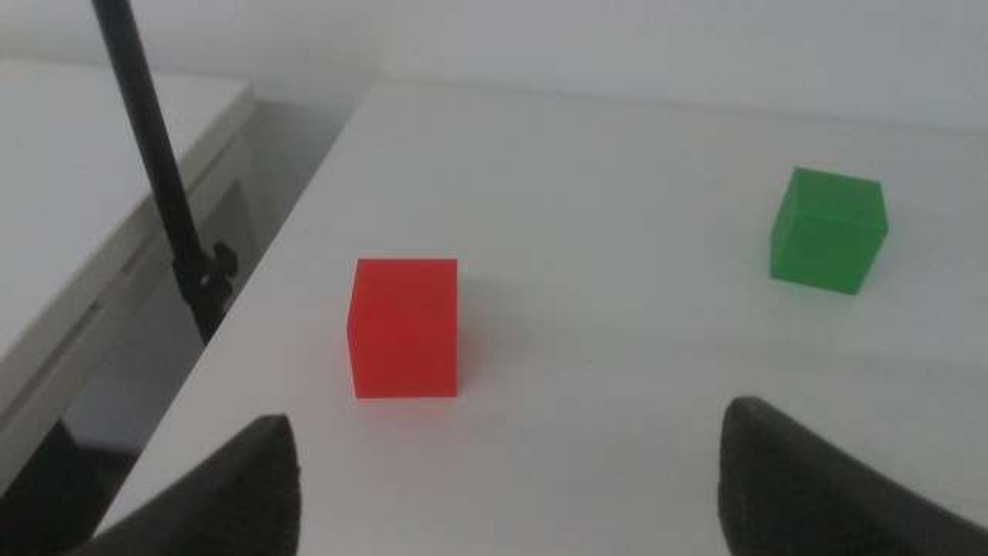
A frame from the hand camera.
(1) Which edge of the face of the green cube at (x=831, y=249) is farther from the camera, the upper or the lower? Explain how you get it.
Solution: Normal (right, down, forward): x=-0.34, y=0.64, z=-0.69
Result: lower
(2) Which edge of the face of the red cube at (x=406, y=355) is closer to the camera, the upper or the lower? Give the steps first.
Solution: Normal (right, down, forward): x=0.06, y=0.68, z=-0.73
Result: upper
